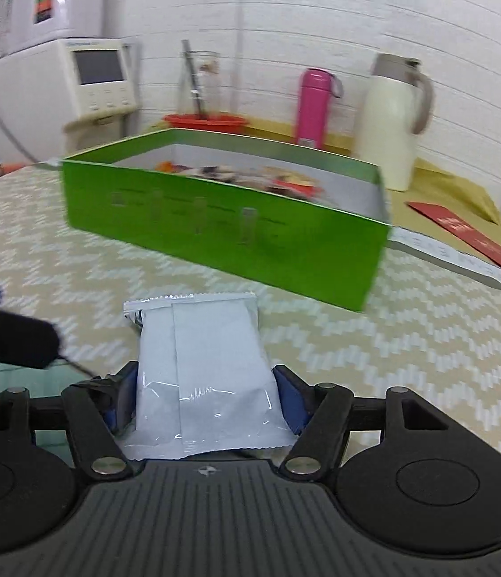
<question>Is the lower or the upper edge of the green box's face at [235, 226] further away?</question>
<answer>the lower edge</answer>
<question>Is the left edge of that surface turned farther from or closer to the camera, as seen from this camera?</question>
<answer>farther from the camera</answer>
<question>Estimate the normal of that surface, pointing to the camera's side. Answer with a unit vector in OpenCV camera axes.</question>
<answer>[-0.34, 0.53, -0.78]</answer>
